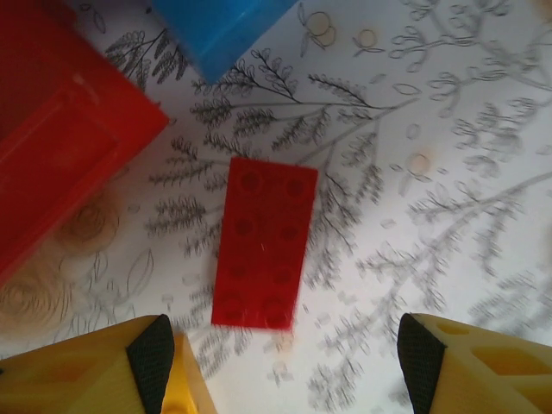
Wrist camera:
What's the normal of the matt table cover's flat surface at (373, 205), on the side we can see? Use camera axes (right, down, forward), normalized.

x=0.07, y=0.15, z=-0.99

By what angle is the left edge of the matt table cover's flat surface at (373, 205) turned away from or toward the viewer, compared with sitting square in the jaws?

toward the viewer by 5 degrees

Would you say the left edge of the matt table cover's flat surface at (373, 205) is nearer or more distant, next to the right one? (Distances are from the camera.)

nearer

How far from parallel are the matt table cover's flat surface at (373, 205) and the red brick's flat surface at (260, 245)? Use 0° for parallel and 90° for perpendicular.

3 degrees

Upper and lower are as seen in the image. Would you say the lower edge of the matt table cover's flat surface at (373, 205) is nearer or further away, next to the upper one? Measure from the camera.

further away

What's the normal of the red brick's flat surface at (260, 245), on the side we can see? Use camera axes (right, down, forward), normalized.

x=0.03, y=0.16, z=-0.99

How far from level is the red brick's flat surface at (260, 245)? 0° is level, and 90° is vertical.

3 degrees

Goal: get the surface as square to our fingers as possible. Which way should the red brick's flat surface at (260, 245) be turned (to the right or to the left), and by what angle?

turn it to the left by 3 degrees

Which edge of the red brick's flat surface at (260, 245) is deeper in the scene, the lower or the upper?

the lower edge

